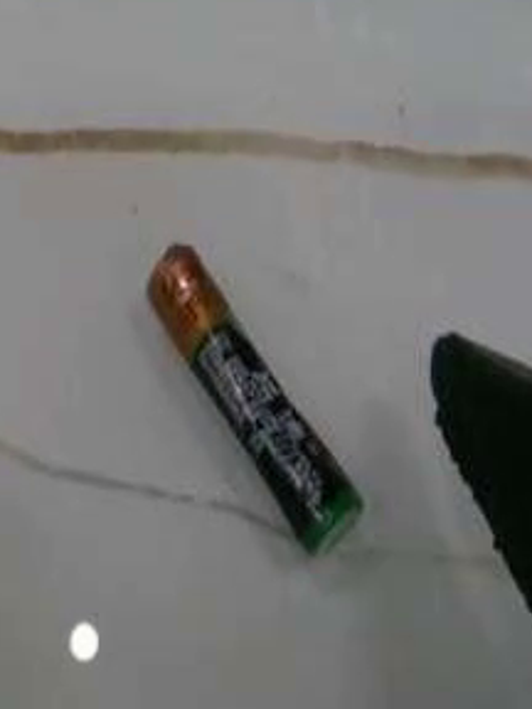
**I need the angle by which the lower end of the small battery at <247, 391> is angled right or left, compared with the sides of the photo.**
34° right.

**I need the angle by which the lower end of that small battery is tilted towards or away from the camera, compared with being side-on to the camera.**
20° towards.

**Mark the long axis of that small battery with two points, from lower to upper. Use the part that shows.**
<342, 534> and <158, 258>

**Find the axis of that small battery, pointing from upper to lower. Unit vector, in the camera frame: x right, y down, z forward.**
(0.63, 0.70, -0.35)

